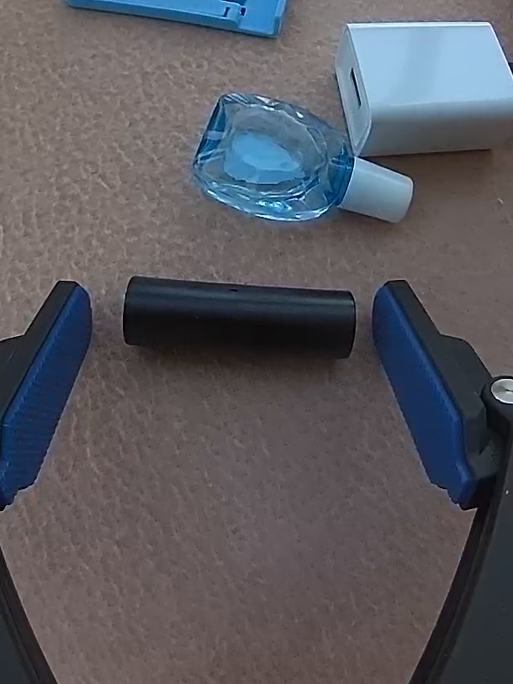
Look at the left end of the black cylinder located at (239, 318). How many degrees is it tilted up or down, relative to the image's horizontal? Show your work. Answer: Ends: left (123, 309); right (355, 322)
Result: 3 degrees up
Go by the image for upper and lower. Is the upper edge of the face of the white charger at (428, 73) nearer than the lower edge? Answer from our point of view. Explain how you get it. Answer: Normal (right, down, forward): x=0.03, y=-0.11, z=-0.99
Result: no
